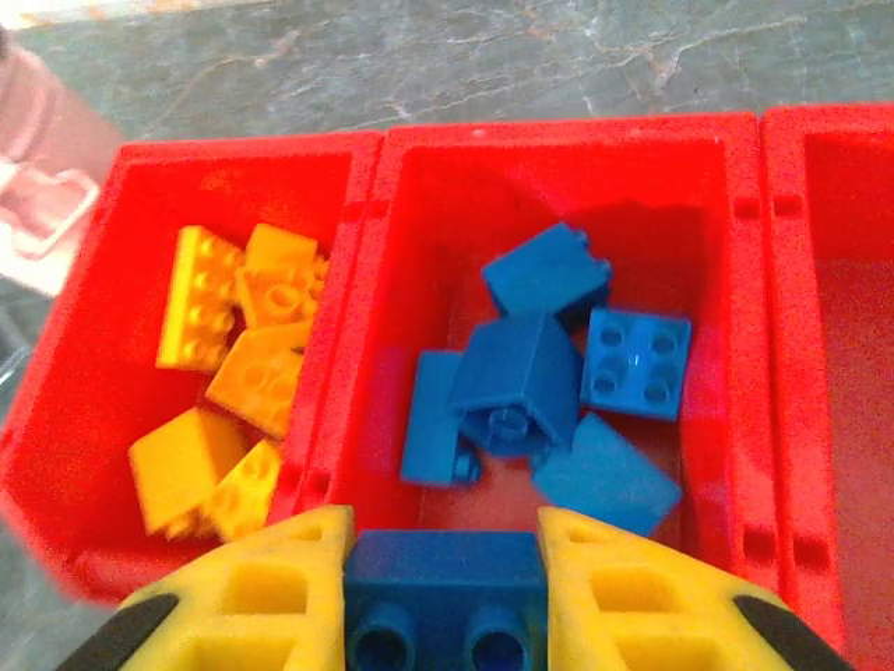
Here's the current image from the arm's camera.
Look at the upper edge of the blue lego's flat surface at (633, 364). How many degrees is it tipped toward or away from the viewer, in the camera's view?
6° toward the viewer

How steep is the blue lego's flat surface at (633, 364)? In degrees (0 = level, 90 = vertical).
24°

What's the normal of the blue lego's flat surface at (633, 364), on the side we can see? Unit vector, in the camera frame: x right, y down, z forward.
x=-0.31, y=0.05, z=-0.95

